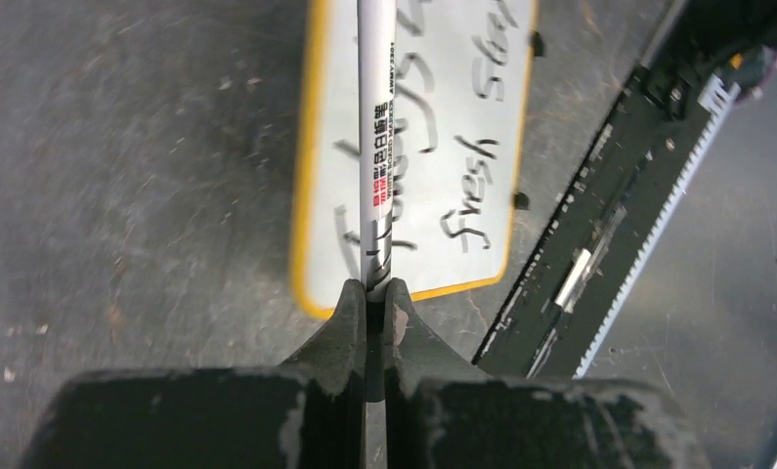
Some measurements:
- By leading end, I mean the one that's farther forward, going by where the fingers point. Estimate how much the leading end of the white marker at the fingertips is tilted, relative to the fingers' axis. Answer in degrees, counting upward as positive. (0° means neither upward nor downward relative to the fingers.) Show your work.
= Ends: upper (377, 0); lower (375, 301)
Axis, lower to upper (right, down, forward): [0.02, -0.94, -0.35]
Fingers: [-0.02, -0.77, 0.64]
Result: 60
